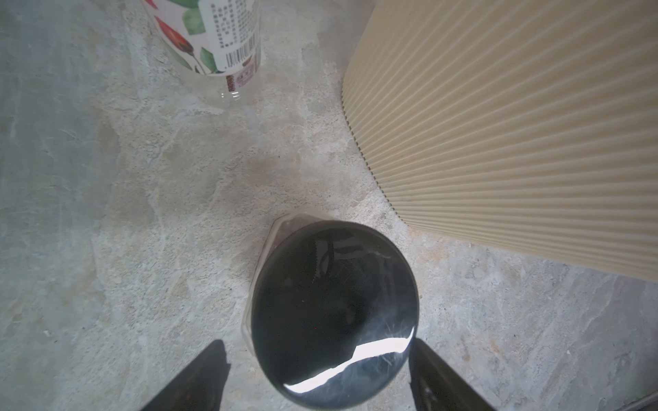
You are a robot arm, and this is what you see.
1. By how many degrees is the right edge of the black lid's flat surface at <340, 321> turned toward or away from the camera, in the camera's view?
Away from the camera by 17 degrees
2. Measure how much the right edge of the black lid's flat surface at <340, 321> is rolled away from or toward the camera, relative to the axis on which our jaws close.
Away from the camera by 11 degrees
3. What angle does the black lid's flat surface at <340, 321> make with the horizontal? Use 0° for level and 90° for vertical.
10 degrees
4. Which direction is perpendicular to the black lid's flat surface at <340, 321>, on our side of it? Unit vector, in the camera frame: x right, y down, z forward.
[0.23, -0.20, -0.95]
